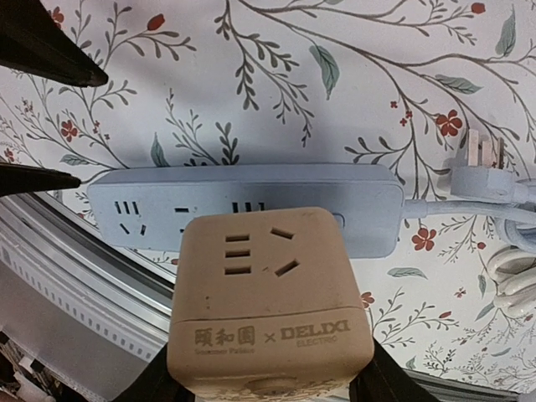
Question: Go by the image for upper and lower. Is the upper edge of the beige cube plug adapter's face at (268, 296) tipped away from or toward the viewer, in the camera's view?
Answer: Away.

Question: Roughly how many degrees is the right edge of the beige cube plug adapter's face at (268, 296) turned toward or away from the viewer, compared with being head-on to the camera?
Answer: Toward by 3°.

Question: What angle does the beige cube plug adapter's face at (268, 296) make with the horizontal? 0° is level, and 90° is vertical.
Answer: 76°.

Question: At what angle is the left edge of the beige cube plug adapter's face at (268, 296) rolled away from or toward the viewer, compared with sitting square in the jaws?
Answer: Away by 2°.

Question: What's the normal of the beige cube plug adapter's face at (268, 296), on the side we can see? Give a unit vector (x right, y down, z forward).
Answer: (-0.05, -0.75, -0.66)

